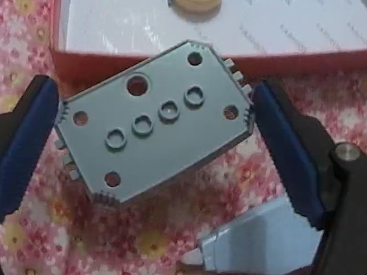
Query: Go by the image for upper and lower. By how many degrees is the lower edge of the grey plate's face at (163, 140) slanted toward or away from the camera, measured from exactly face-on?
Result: 6° toward
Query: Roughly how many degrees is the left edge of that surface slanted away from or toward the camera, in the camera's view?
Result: 2° toward
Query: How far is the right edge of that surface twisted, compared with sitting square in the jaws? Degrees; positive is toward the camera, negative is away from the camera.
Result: 0
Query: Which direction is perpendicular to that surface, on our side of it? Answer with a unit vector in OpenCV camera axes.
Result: x=0.10, y=-0.12, z=-0.99
